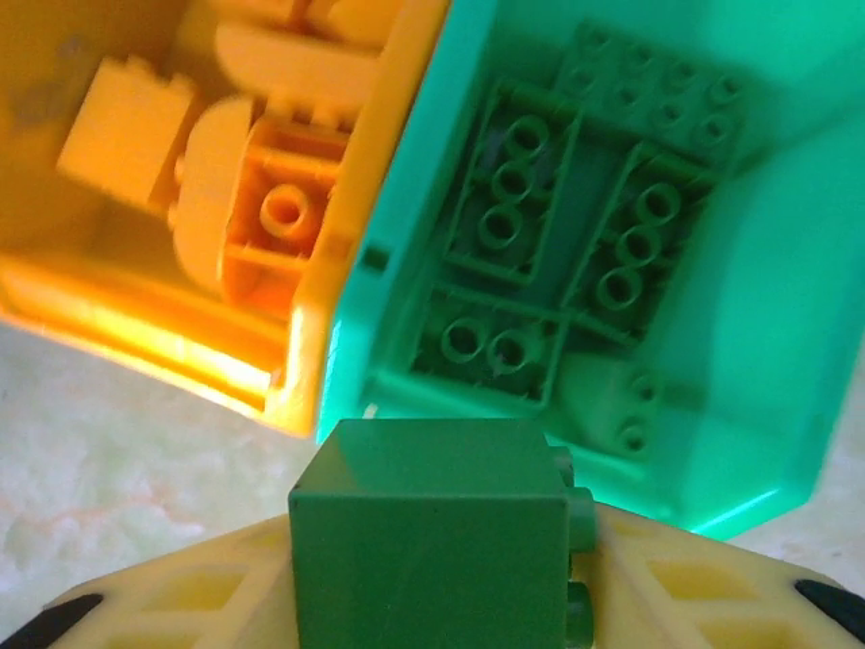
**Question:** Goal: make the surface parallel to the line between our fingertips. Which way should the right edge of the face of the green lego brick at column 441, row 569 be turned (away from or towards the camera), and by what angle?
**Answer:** Turn it 1 deg away from the camera

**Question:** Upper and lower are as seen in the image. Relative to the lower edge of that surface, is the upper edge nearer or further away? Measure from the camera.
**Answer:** Nearer

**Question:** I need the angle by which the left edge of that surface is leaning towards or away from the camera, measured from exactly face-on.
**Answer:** 2 deg away

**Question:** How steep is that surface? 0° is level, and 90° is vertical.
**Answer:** 10 deg

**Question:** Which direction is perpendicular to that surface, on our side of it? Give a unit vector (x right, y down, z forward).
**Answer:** (-0.04, 0.13, -0.99)

